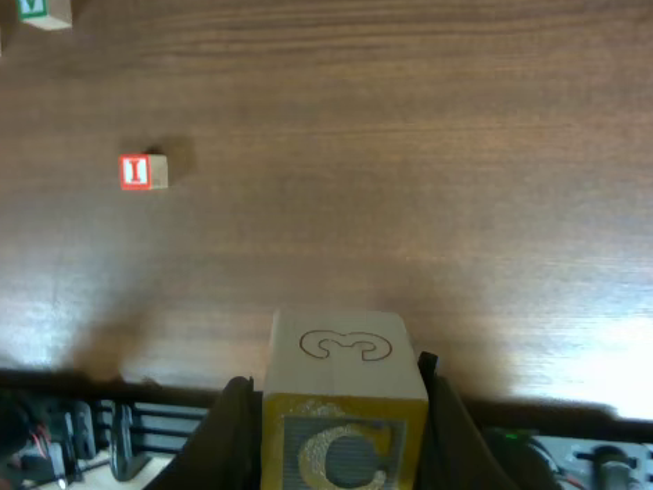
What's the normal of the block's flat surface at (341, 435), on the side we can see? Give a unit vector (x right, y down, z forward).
(0.01, 0.25, -0.97)
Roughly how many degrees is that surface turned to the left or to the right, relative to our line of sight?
3° to the right.
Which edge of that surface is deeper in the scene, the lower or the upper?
The lower edge.
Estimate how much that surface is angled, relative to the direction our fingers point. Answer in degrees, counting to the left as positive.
0
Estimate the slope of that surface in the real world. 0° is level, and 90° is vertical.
12°.
